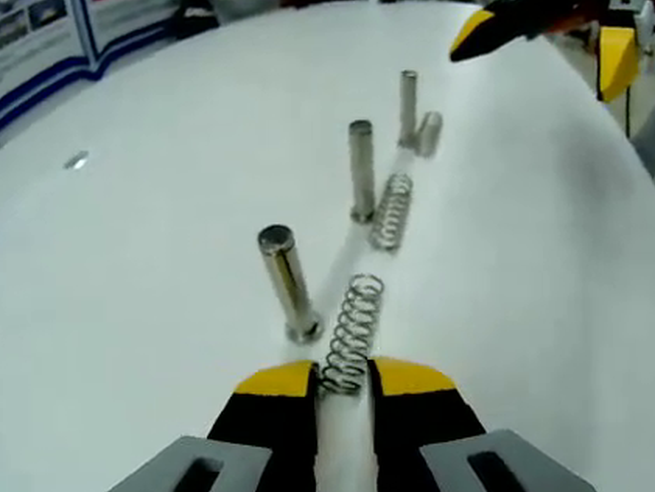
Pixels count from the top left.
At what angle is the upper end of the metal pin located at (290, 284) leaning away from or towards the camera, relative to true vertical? 0°
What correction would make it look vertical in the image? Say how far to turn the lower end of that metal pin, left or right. Turn it 17° left
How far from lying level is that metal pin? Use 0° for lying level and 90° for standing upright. 89°
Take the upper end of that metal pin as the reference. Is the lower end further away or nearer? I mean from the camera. Further away
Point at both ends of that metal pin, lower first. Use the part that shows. (308, 342) and (273, 225)
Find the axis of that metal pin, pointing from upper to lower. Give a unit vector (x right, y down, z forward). [0.10, 0.69, 0.71]
